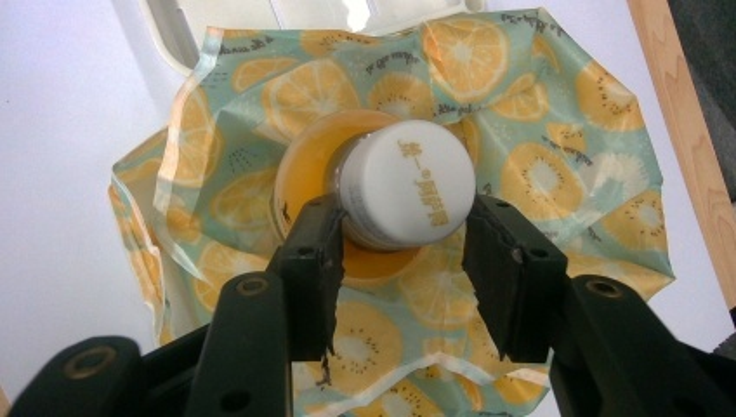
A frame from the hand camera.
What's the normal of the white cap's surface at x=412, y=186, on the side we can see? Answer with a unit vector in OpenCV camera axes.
x=0.20, y=0.00, z=-0.98
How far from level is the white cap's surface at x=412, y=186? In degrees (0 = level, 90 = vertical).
3 degrees
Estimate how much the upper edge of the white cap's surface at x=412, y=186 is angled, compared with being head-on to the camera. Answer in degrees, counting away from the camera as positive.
3
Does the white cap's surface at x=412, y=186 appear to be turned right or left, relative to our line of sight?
Right
